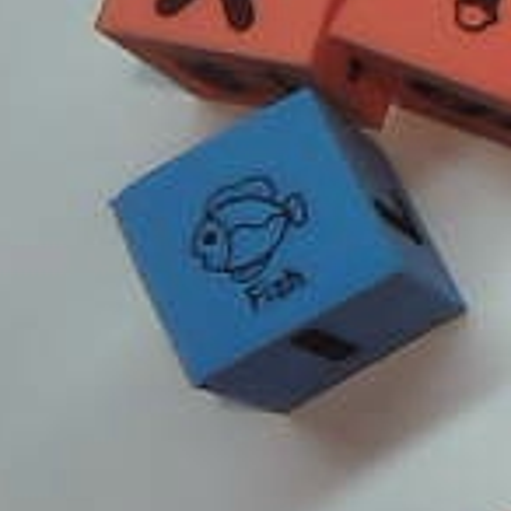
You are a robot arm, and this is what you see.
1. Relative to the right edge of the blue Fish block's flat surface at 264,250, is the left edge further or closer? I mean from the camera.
Further
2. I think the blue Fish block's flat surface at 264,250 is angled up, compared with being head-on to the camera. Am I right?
Yep
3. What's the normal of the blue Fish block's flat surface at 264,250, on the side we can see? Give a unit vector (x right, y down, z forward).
x=-0.39, y=-0.21, z=-0.90
